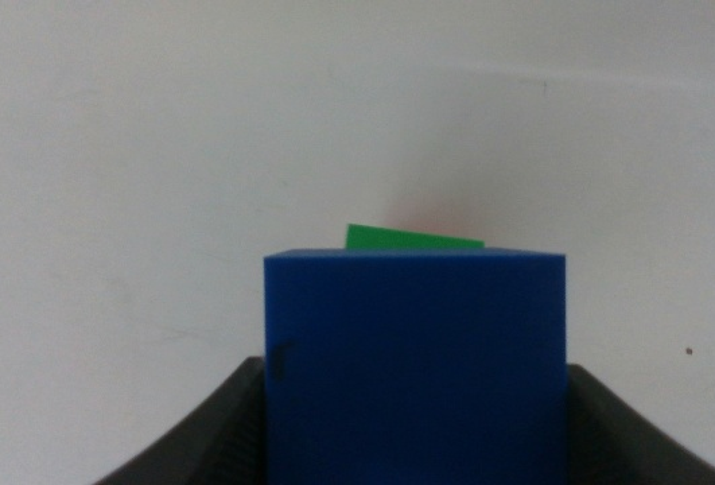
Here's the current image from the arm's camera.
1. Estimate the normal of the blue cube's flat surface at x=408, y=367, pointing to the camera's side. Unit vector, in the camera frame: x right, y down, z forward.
x=0.03, y=-0.06, z=-1.00
